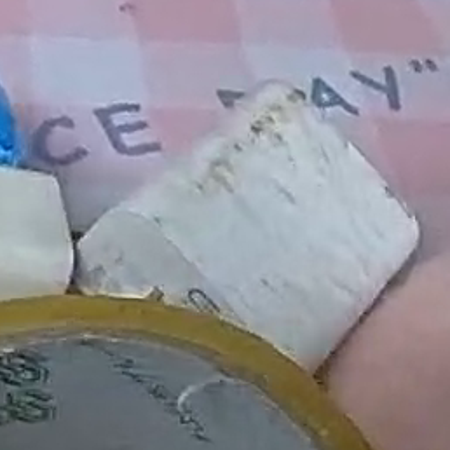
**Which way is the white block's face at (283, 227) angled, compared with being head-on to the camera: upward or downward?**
Upward

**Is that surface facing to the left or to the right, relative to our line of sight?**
To the right

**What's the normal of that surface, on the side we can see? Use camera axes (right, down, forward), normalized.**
[0.49, -0.46, -0.74]

